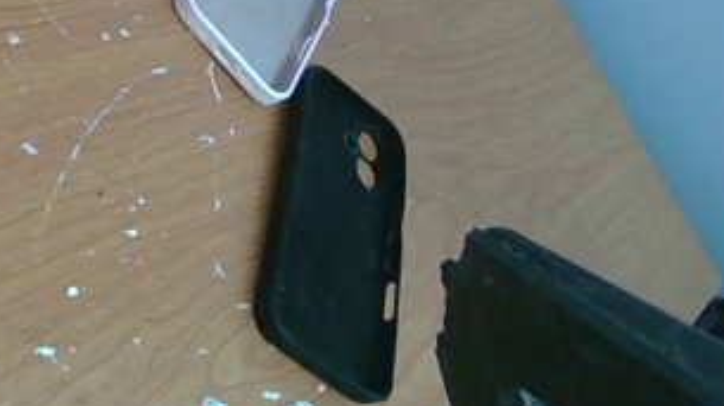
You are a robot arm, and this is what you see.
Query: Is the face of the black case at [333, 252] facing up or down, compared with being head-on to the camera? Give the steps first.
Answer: Normal (right, down, forward): (0.80, -0.26, -0.53)
Result: up
